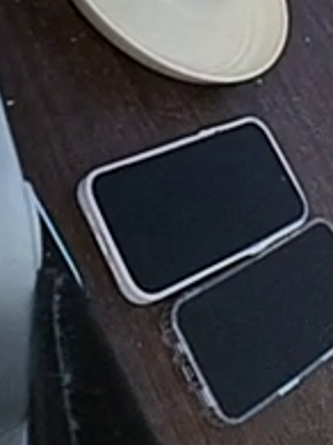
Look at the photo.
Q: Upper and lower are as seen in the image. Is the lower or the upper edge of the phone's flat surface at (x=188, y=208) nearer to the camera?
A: lower
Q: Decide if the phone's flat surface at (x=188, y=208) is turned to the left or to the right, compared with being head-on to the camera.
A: right
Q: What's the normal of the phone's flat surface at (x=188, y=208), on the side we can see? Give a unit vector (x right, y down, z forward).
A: x=0.57, y=-0.36, z=-0.74
